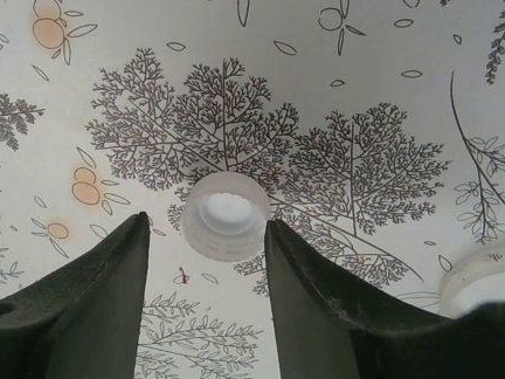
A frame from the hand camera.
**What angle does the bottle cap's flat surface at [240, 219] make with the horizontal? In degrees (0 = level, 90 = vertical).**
10°

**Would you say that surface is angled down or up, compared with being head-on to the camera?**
Down

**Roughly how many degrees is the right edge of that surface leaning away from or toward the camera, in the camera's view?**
2° toward

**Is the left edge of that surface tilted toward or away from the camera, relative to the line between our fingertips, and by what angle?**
4° away

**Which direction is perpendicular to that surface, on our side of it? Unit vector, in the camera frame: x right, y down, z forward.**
[0.00, 0.39, -0.92]

